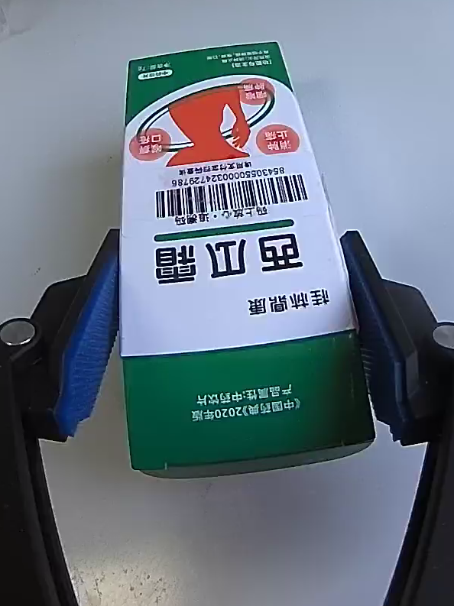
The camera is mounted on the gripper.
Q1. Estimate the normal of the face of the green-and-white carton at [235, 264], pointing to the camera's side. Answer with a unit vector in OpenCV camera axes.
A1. [-0.09, -0.33, -0.94]

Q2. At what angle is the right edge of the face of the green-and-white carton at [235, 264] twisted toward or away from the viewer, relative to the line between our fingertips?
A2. Toward by 5 deg.

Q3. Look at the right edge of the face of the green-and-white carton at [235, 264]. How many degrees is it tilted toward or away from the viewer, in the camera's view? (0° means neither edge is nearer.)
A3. Toward by 5 deg.

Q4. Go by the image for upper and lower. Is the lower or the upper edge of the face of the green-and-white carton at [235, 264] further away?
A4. Upper.

